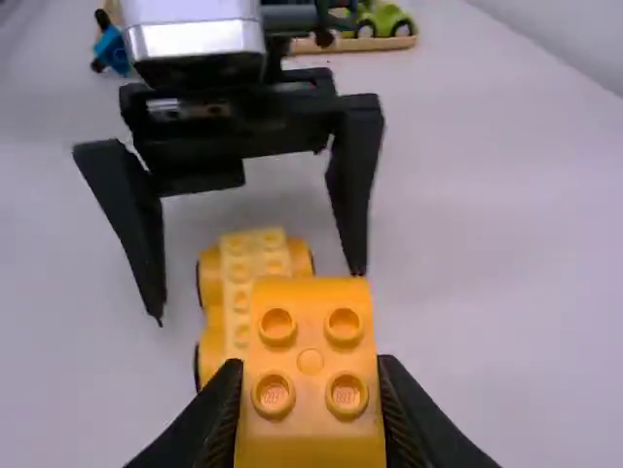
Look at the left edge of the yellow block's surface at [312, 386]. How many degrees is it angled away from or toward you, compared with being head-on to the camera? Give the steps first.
Normal (right, down, forward): (0.03, -0.52, -0.85)
Result: 2 deg toward
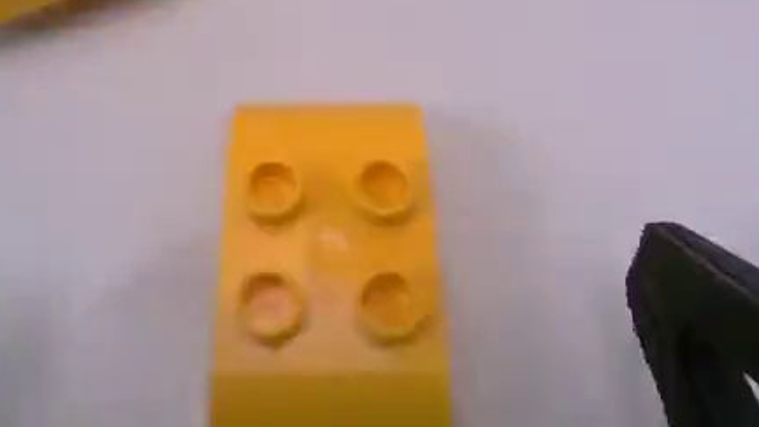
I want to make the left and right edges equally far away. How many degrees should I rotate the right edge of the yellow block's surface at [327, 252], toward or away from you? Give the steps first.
Normal (right, down, forward): (0.07, -0.37, -0.93)
Result: 0 deg
